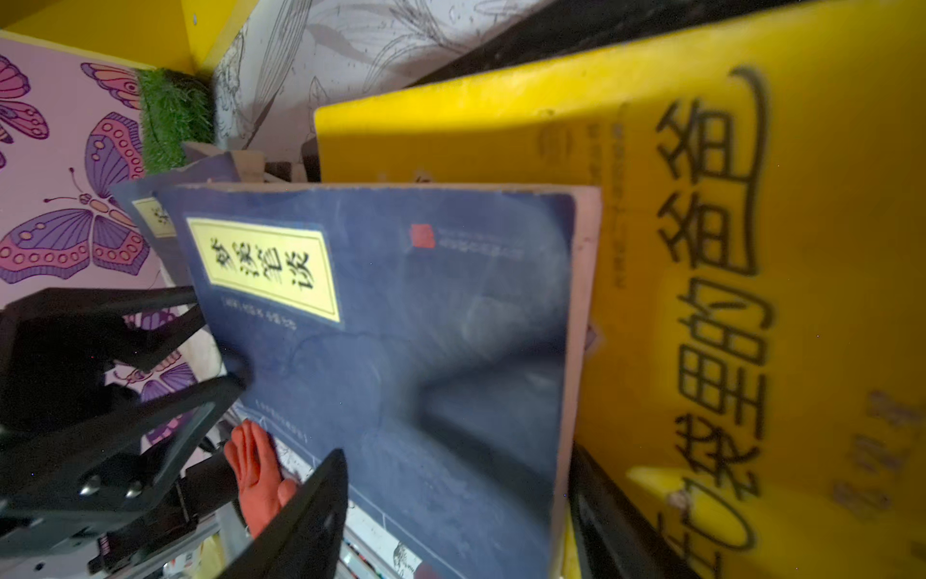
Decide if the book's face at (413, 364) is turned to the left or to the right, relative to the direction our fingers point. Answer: To the left
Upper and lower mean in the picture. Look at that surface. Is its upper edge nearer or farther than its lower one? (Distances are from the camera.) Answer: Nearer
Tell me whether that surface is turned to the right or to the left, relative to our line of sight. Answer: To the left
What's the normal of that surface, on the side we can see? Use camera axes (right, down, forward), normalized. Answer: x=-0.53, y=0.32, z=-0.79
